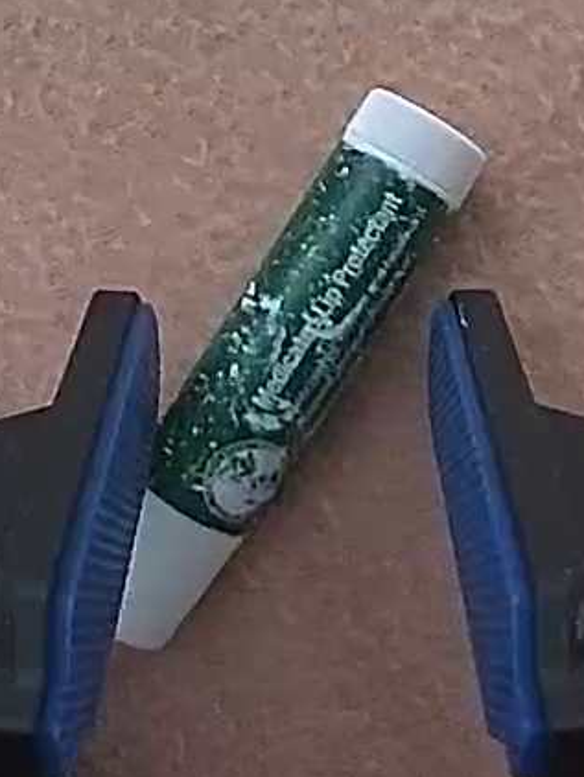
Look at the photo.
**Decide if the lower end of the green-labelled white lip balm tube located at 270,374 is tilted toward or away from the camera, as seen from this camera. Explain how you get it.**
Ends: lower 118,638; upper 415,105
Axis, upper to lower (right, down, forward): (-0.47, 0.87, 0.15)
Result: Away.

